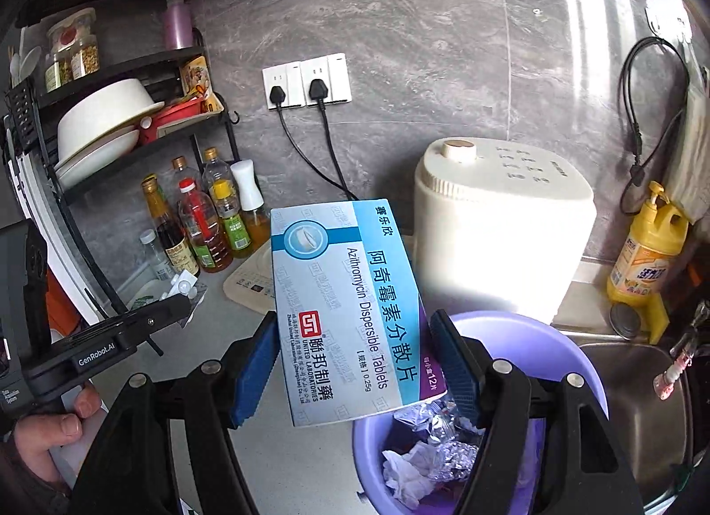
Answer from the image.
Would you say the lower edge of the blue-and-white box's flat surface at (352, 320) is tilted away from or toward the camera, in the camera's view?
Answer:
toward
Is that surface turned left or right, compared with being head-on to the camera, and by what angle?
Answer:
6 degrees right
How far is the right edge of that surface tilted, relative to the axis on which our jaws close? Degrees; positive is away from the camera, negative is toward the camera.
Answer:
6
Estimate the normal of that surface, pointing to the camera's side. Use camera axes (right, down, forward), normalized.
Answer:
x=0.11, y=-0.47, z=-0.88
